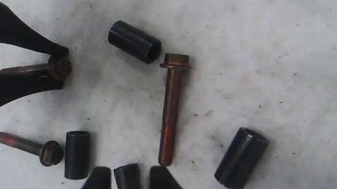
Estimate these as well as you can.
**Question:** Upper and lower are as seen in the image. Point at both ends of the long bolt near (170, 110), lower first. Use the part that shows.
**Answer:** (165, 166) and (176, 54)

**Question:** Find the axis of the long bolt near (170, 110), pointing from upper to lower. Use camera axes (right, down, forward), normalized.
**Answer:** [-0.09, 0.99, 0.14]

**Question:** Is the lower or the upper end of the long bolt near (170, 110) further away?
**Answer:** Lower.

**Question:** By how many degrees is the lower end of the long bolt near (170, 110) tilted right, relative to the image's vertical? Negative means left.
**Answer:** -5

